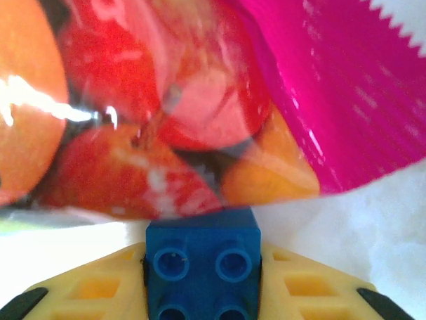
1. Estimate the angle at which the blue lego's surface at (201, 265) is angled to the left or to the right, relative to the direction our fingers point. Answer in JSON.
{"direction": "left", "degrees": 3}
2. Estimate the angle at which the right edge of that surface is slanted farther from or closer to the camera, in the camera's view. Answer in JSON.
{"direction": "closer", "degrees": 3}
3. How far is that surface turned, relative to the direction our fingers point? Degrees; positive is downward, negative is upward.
-23
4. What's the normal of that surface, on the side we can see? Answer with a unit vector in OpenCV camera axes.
x=0.00, y=0.06, z=-1.00
